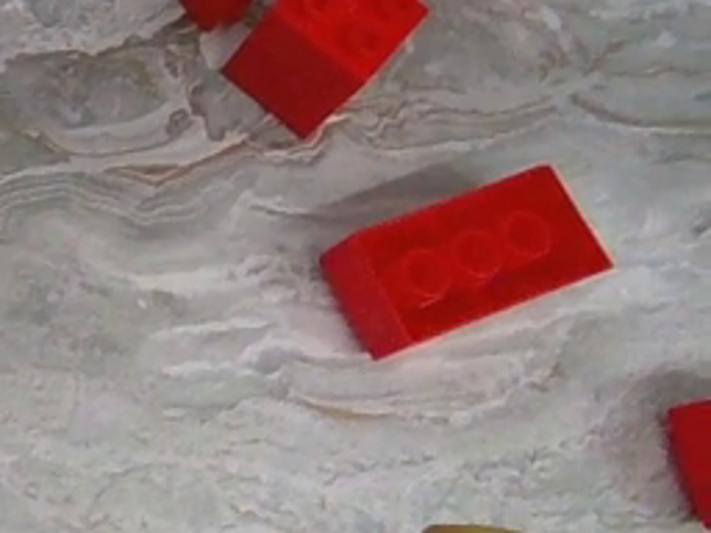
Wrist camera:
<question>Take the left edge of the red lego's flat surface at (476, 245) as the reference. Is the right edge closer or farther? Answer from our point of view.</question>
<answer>Farther.</answer>
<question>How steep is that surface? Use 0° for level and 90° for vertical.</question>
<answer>3 degrees.</answer>
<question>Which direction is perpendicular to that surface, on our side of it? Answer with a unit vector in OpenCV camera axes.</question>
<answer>x=0.45, y=-0.25, z=-0.86</answer>
